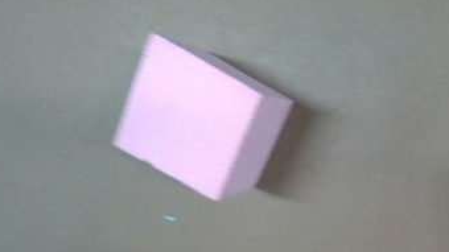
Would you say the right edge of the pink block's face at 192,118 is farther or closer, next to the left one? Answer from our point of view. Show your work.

Normal (right, down, forward): x=-0.38, y=0.00, z=-0.92
Result: closer

